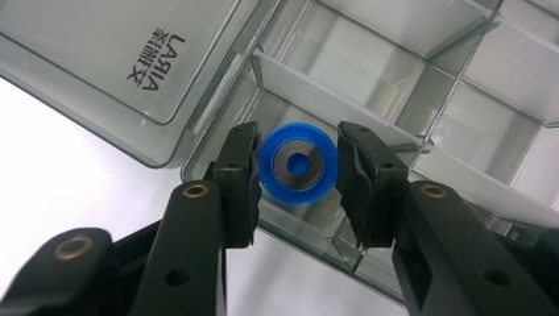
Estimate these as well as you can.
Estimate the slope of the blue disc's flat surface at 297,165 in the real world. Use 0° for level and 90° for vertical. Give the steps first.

Normal (right, down, forward): [0.01, 0.10, -1.00]
Up: [0.00, -0.02, -1.00]
Result: 7°.

